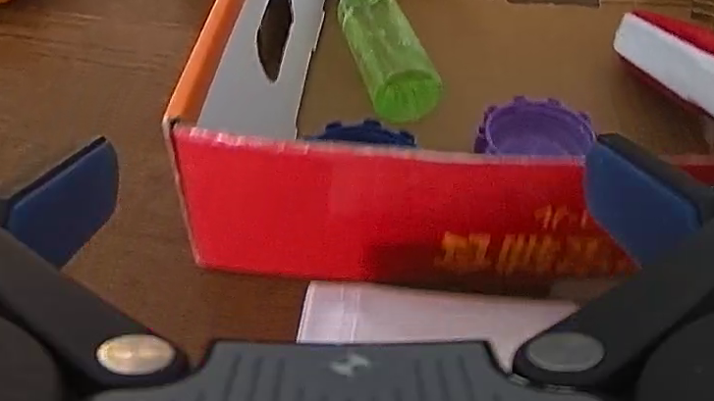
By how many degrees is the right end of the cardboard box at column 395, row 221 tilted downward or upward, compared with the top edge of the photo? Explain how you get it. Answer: Ends: right column 631, row 226; left column 159, row 197
Result: down by 4°
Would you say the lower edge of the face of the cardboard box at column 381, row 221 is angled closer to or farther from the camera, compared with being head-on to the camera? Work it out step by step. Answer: Normal (right, down, forward): x=-0.09, y=0.75, z=-0.66
Result: farther
